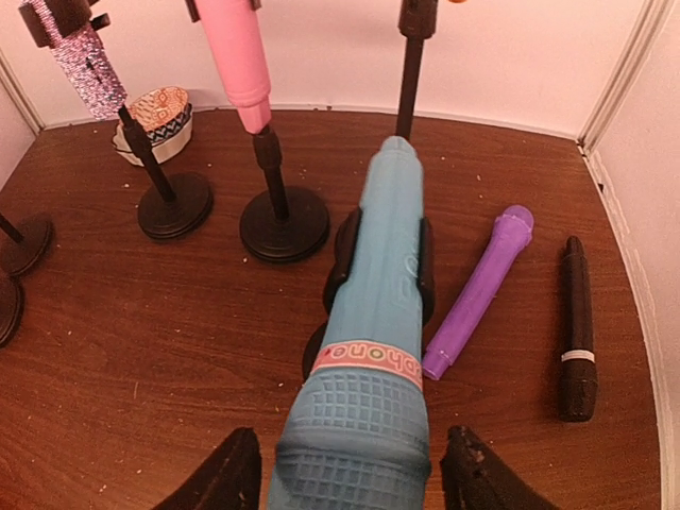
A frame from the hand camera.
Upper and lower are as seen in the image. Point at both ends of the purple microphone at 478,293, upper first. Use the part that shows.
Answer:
523,207 and 427,376
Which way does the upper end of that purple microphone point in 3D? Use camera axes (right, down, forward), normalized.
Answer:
(0.60, -0.72, 0.35)
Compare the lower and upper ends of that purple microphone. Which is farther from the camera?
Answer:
upper
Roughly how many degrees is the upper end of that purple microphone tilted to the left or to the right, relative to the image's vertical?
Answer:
30° right
